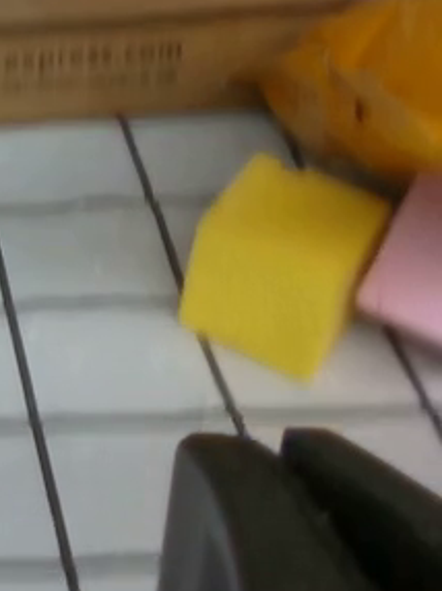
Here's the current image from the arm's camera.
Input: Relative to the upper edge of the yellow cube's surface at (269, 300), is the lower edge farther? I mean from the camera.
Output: Yes.
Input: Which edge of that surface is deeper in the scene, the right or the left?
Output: The left edge.
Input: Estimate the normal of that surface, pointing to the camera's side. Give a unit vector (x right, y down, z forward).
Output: x=-0.45, y=0.53, z=-0.72
